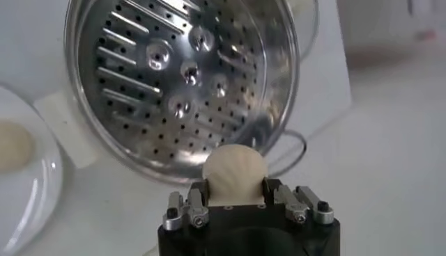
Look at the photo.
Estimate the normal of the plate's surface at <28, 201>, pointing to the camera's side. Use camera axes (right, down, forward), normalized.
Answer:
x=0.42, y=0.14, z=-0.90
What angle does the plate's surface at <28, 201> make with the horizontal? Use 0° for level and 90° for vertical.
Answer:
3°
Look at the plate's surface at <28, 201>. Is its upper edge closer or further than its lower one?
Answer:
Closer
